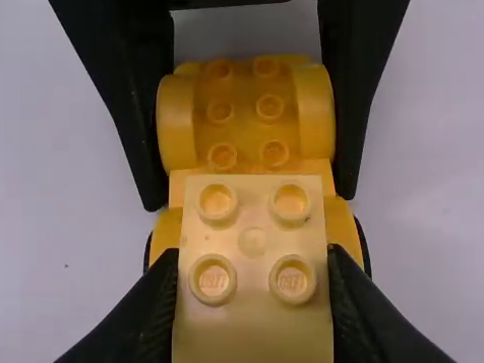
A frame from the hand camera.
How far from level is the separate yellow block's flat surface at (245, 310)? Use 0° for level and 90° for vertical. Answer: 5°.
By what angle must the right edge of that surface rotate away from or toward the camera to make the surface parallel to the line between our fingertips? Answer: Turn it toward the camera by 1°.
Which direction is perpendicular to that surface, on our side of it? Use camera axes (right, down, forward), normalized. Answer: x=-0.02, y=-0.25, z=-0.97
